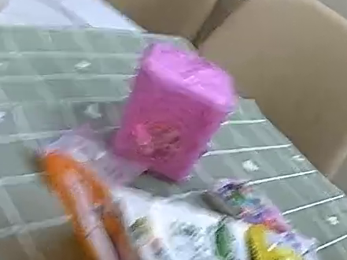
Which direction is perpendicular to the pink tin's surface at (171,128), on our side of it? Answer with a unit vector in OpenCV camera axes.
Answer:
x=-0.11, y=0.51, z=-0.85
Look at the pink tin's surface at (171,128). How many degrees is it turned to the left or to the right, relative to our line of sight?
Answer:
7 deg left
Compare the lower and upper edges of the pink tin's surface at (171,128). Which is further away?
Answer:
lower
